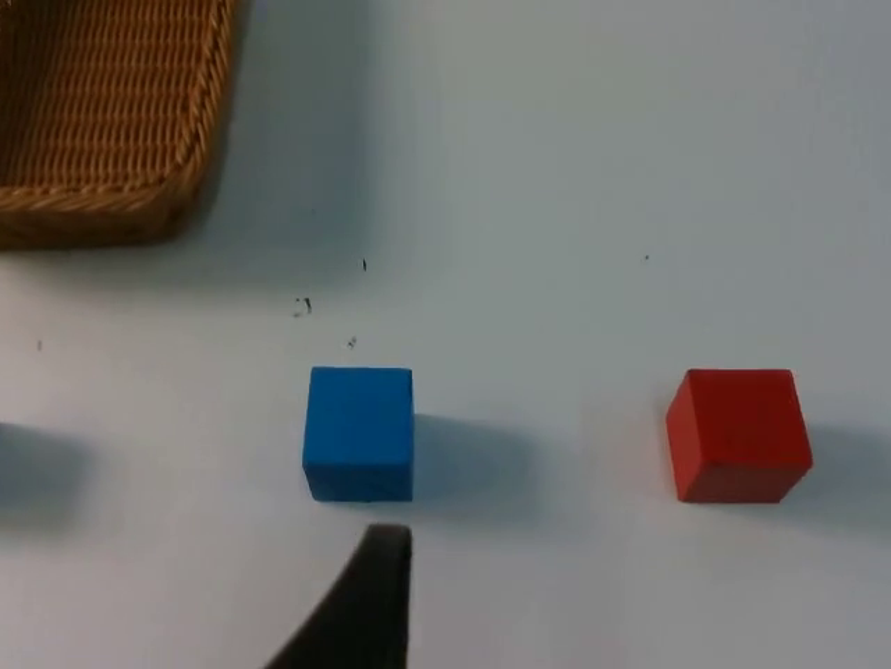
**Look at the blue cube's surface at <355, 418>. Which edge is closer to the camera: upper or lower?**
Lower.

